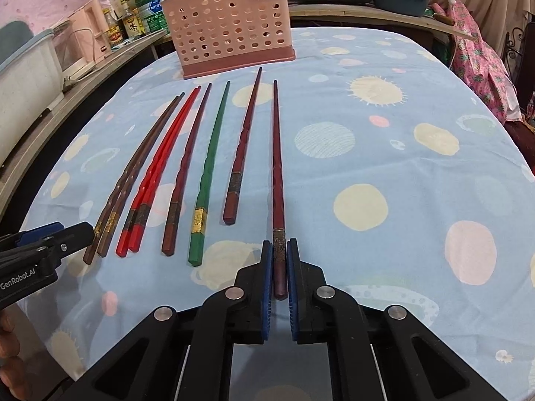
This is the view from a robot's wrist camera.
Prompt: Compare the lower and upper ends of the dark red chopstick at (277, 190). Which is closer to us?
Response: Lower.

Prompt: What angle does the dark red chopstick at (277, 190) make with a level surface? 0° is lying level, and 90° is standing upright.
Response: 1°.

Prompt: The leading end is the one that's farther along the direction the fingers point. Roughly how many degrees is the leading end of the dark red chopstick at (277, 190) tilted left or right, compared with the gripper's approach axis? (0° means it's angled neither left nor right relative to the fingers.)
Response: Left by 2°.

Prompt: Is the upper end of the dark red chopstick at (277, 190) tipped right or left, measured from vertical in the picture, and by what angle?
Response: Left by 2°.

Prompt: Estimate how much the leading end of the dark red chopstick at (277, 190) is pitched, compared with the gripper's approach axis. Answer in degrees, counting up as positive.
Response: 36

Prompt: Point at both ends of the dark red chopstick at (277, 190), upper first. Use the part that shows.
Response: (275, 80) and (281, 299)

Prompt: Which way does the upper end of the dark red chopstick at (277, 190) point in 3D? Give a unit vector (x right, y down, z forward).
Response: (0.01, -0.80, 0.60)

